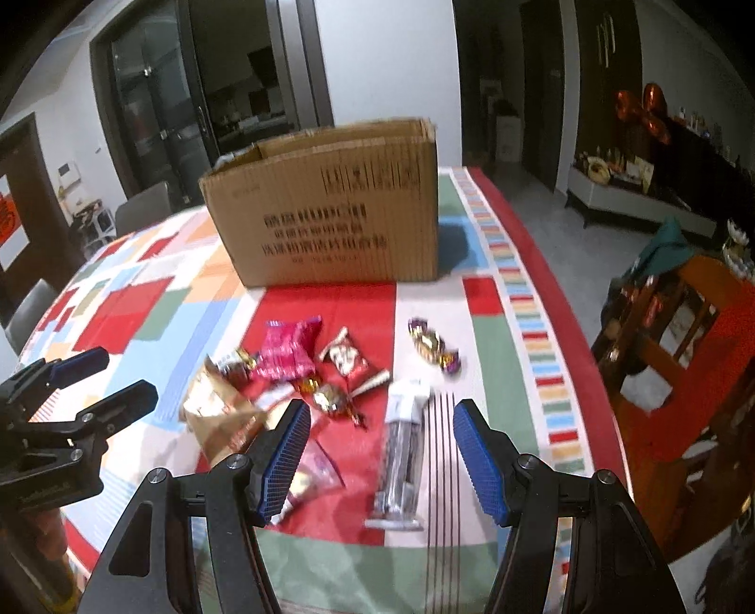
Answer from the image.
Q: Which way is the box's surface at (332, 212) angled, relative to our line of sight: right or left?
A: Left
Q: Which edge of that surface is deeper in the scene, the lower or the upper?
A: Lower
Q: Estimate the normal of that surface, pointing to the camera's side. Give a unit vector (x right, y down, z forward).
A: (-0.11, 0.71, -0.69)
